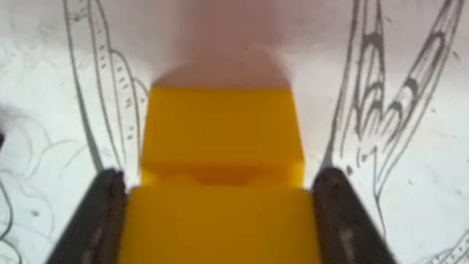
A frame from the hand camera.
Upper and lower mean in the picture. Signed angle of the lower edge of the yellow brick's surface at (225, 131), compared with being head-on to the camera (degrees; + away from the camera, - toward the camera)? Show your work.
Normal (right, down, forward): (0.03, -0.78, -0.62)
Result: -52
